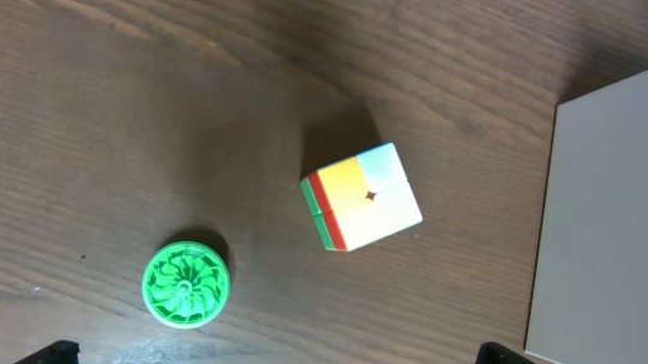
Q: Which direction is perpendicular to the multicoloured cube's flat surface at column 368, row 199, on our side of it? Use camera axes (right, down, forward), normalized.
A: (0.23, -0.13, -0.96)
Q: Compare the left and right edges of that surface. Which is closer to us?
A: The left edge
